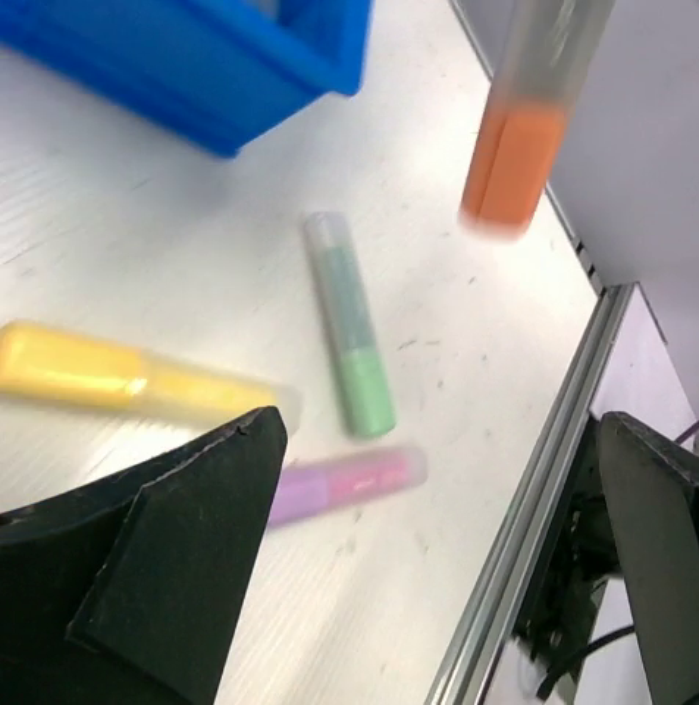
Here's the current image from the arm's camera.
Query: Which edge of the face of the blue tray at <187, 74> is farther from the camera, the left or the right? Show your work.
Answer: Normal (right, down, forward): x=-0.11, y=0.97, z=-0.21
Result: the left edge
